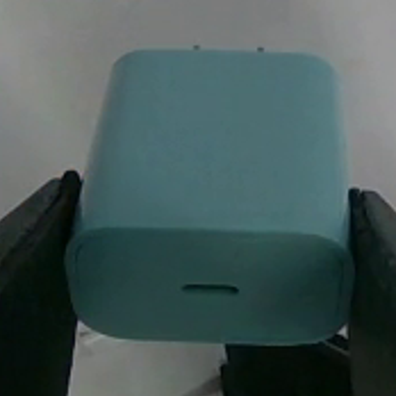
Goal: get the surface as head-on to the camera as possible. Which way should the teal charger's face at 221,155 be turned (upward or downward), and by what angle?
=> Turn it 48 degrees down
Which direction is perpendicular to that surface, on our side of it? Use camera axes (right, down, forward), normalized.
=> x=0.00, y=-0.71, z=-0.71
